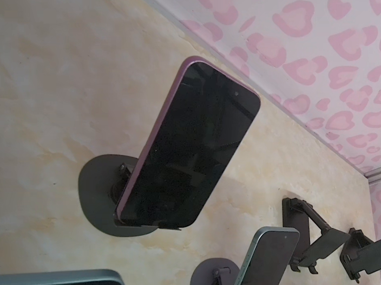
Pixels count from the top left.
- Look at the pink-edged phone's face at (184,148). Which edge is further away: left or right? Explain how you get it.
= Normal (right, down, forward): [0.31, 0.52, -0.80]
Result: The right edge.
